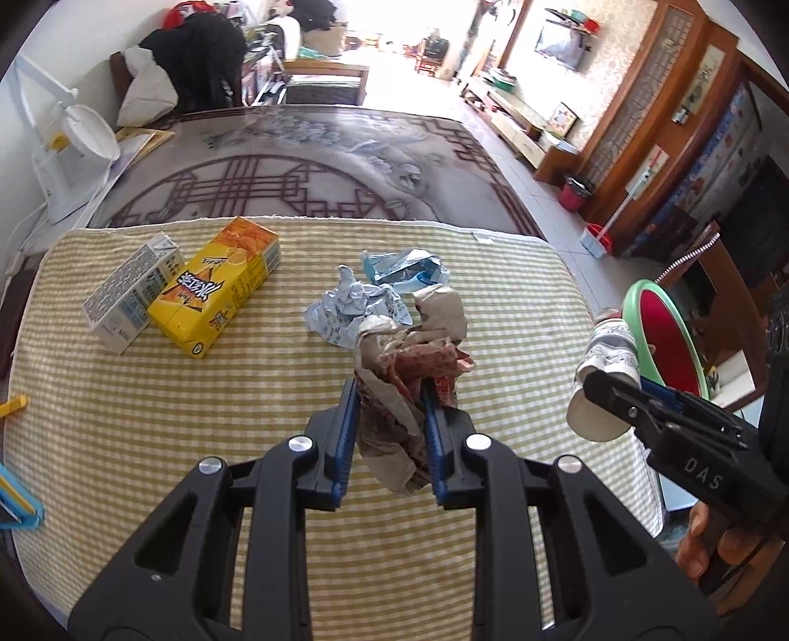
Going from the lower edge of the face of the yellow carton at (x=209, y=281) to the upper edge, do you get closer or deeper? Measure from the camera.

Deeper

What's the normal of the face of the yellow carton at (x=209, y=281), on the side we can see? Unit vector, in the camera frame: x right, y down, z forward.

[0.22, -0.51, -0.83]

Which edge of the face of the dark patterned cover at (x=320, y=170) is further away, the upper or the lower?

Upper

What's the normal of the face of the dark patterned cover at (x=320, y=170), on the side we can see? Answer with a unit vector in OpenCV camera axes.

[0.22, -0.50, -0.84]

